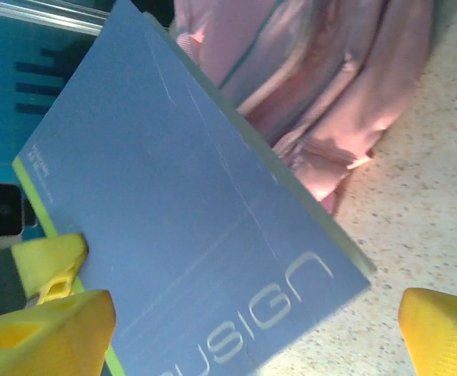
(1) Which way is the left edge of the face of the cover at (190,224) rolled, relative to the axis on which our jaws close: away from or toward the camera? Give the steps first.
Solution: Normal (right, down, forward): x=-0.51, y=-0.05, z=-0.86
Line between the fingertips: x=1.00, y=-0.01, z=-0.09
Result: away from the camera
